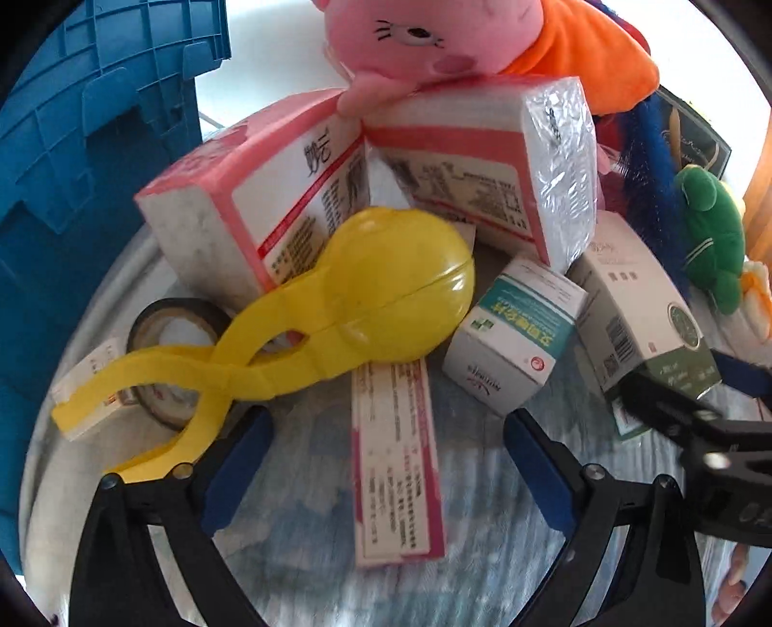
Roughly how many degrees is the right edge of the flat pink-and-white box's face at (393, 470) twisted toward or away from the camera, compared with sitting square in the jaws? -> 6° toward the camera
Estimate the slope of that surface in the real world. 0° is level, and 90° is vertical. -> 6°
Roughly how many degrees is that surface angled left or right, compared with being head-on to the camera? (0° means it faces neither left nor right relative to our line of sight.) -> 3° left
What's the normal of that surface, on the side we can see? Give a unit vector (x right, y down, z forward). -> x=-0.08, y=-0.58, z=-0.81
